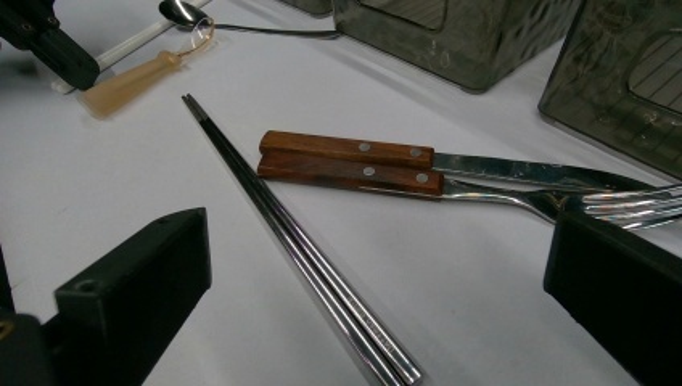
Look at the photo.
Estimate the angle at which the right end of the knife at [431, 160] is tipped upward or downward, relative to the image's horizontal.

8 degrees down.

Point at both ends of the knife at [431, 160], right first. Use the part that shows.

[650, 189] and [260, 137]

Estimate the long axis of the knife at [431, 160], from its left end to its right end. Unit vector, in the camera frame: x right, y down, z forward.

x=0.97, y=0.15, z=-0.17

